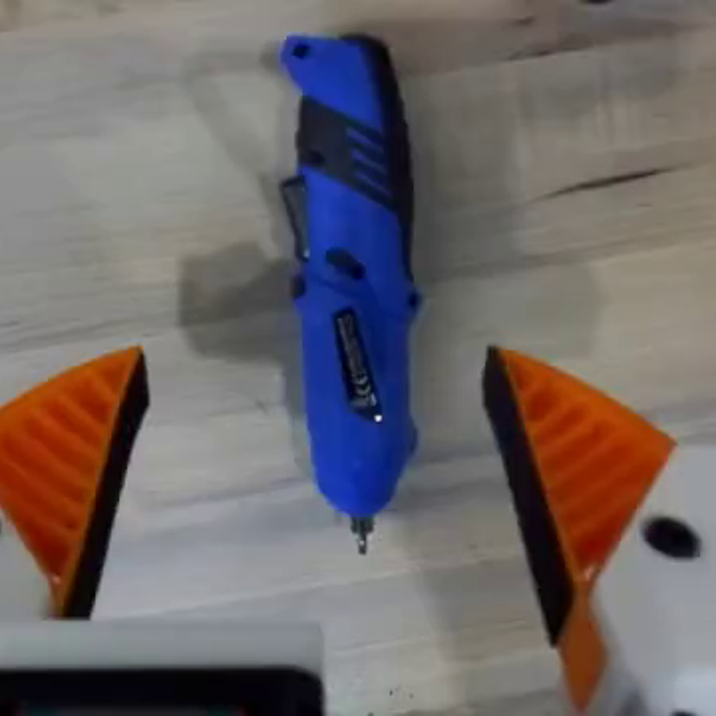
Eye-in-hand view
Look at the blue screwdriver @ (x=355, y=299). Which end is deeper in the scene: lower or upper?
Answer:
the lower end
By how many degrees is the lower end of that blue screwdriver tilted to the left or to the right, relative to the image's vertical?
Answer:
2° to the right
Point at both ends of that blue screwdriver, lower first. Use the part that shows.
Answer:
(x=363, y=553) and (x=346, y=33)
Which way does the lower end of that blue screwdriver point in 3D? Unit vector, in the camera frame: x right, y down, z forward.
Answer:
x=0.03, y=0.98, z=0.20
